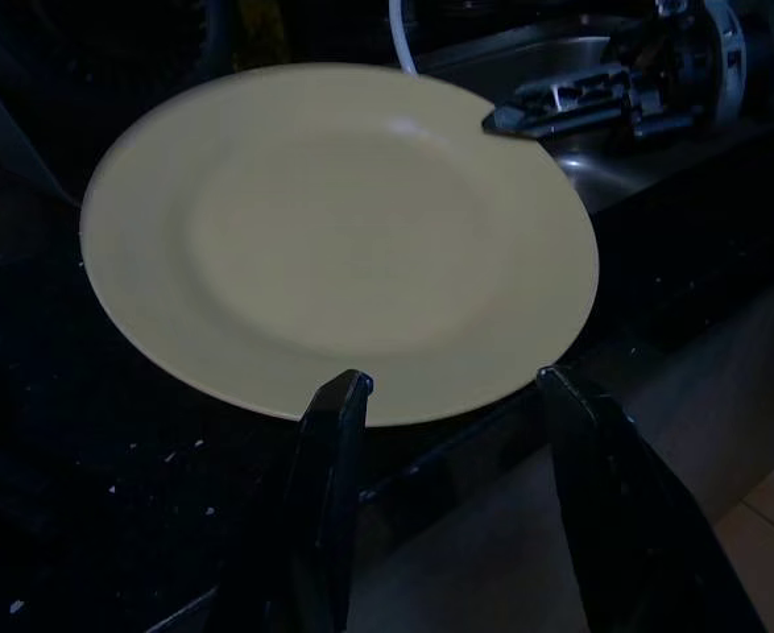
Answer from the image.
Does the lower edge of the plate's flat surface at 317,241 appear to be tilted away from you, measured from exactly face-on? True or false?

false

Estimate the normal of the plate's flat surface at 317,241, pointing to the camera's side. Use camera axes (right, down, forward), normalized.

[0.10, -0.60, -0.80]

